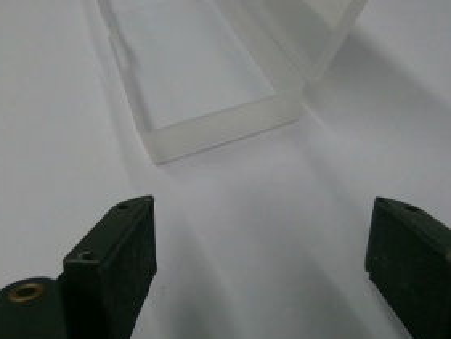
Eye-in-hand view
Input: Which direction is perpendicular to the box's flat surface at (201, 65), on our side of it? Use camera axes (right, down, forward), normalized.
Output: x=-0.08, y=-0.60, z=-0.80
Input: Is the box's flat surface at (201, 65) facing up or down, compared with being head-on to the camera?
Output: Up.
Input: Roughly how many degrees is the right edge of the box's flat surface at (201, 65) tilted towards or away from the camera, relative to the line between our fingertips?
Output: Towards by 5°.
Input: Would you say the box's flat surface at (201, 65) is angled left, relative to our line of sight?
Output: Yep.
